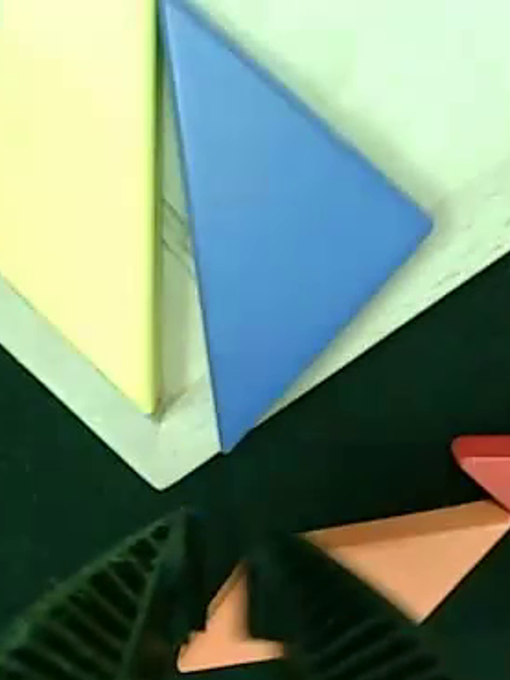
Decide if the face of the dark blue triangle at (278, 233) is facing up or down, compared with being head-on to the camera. Down
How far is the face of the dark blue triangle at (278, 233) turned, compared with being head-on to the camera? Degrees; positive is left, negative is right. 1
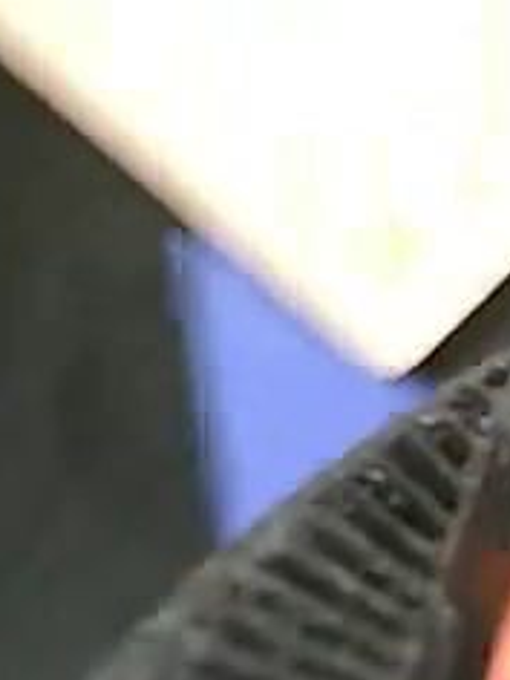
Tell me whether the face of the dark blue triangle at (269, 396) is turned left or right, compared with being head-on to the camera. Left
